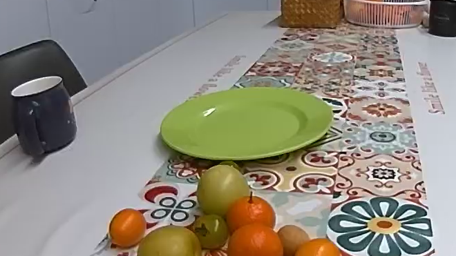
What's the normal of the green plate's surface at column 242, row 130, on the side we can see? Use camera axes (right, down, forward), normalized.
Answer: [-0.09, -0.90, -0.42]
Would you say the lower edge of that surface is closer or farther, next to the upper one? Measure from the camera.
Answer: Closer.
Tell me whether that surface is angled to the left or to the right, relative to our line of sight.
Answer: Left.
